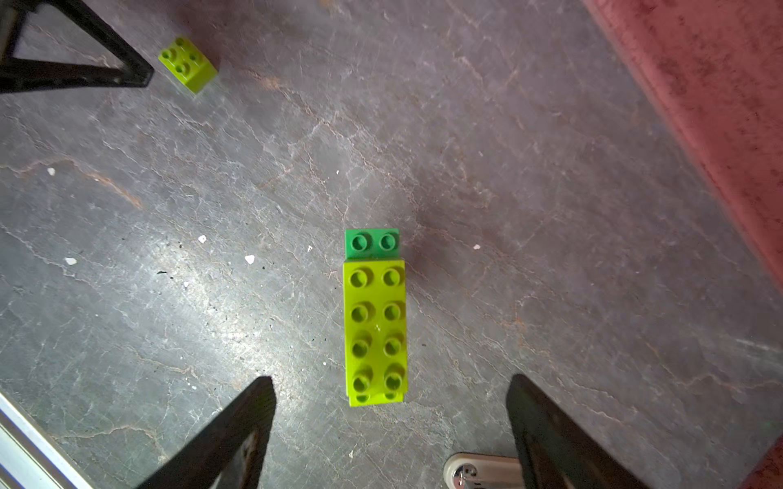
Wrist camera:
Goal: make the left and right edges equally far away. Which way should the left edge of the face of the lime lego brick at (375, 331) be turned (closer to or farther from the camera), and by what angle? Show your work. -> Normal (right, down, forward): (0.10, 0.03, -0.99)
Result: Turn it farther from the camera by 3°.
